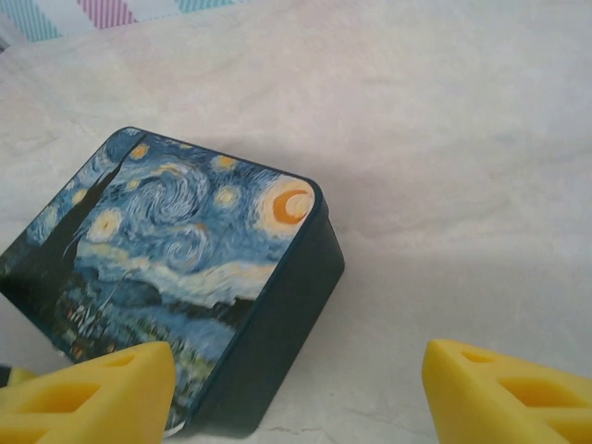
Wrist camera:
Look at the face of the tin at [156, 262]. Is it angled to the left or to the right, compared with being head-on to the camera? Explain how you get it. Normal (right, down, forward): [-0.31, -0.50, -0.81]
Result: to the left
